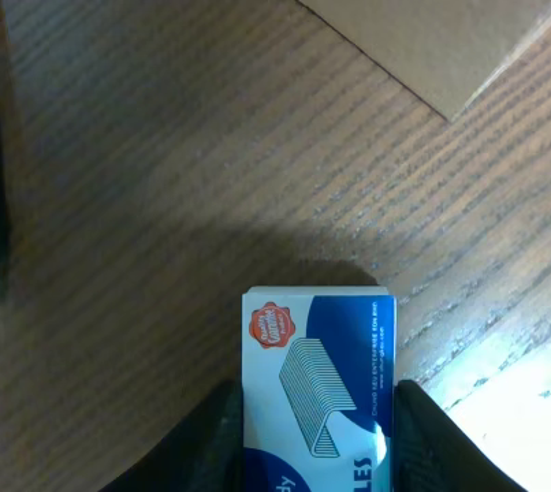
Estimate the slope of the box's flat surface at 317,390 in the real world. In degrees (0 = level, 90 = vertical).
1°

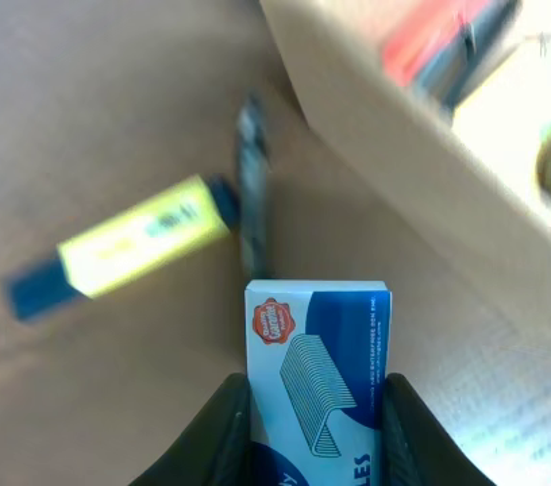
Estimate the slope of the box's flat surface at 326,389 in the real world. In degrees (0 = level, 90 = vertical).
13°

